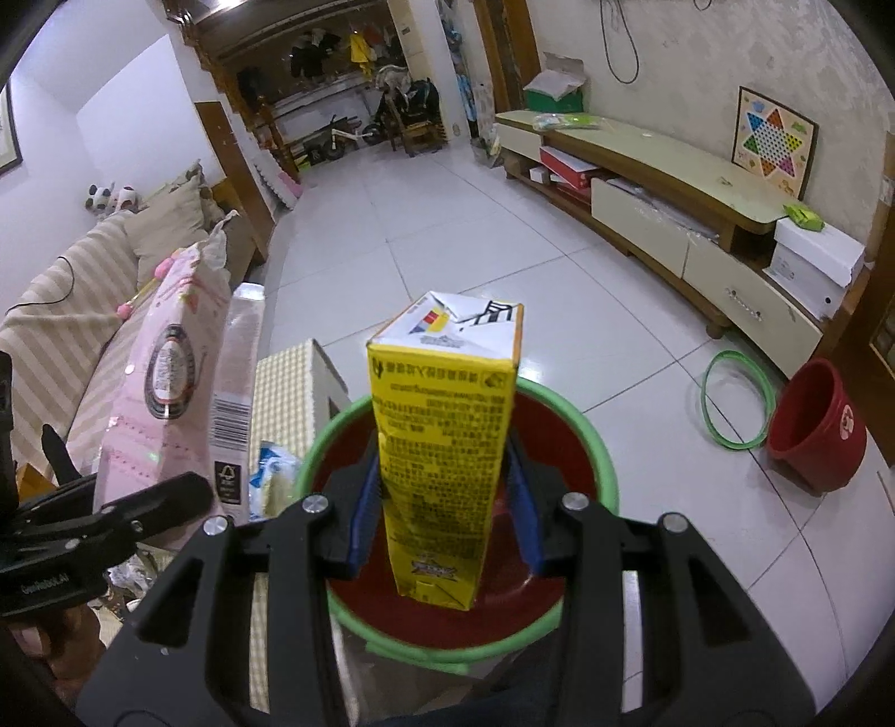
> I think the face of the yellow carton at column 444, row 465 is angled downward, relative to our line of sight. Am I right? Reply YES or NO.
YES
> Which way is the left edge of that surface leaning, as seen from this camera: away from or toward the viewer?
away from the viewer
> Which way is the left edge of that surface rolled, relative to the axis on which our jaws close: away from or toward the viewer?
away from the viewer
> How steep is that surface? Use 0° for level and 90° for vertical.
66°
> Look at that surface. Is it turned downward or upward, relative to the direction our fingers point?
downward
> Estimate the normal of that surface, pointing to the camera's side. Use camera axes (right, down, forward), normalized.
(-0.18, 0.43, -0.88)
